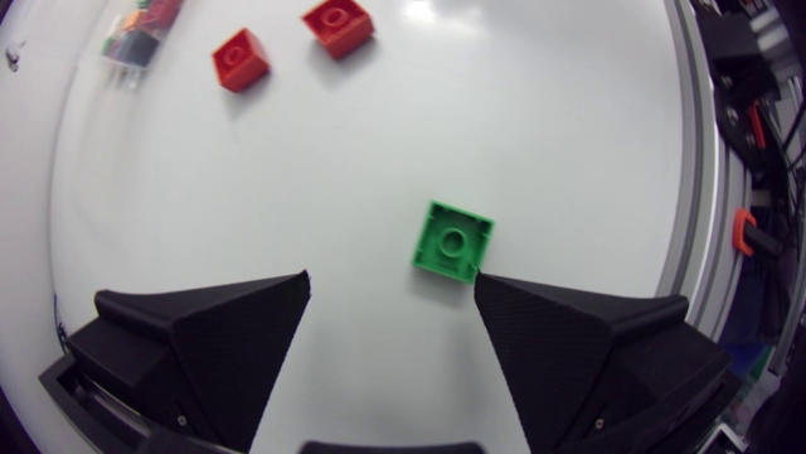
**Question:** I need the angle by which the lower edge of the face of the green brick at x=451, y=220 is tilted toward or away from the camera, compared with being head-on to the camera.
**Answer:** 3° away

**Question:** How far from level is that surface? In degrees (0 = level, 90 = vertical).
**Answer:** 1°

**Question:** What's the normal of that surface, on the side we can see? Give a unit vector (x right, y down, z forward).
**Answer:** [-0.10, 0.07, -0.99]

